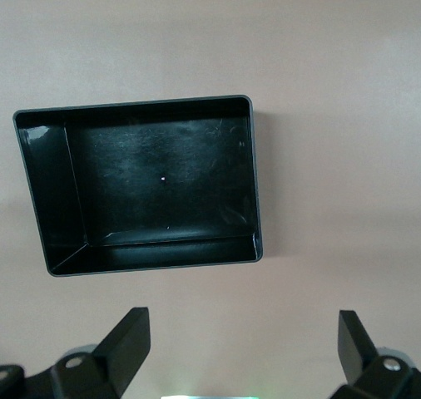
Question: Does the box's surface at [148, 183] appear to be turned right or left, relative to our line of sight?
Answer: left

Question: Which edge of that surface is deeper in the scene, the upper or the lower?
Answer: lower

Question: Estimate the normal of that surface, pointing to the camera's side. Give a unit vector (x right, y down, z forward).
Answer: x=-0.15, y=0.20, z=-0.97

